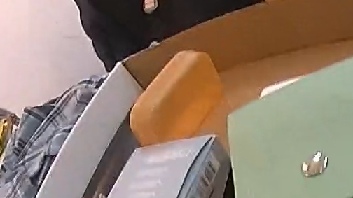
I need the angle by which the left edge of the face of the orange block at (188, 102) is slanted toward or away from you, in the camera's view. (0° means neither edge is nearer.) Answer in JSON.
{"direction": "toward", "degrees": 39}
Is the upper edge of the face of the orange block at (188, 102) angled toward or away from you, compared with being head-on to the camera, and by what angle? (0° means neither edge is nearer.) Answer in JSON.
{"direction": "none", "degrees": 0}
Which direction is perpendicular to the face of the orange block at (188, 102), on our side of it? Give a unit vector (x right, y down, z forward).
[0.60, -0.01, -0.80]
